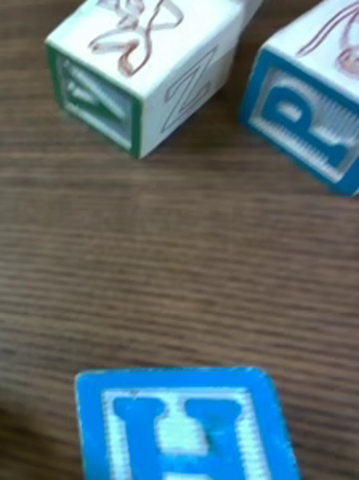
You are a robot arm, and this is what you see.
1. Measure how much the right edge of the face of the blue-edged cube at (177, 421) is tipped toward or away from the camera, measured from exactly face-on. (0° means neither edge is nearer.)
6° away.
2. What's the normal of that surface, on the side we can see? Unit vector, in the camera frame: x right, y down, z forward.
x=0.10, y=-0.33, z=-0.94
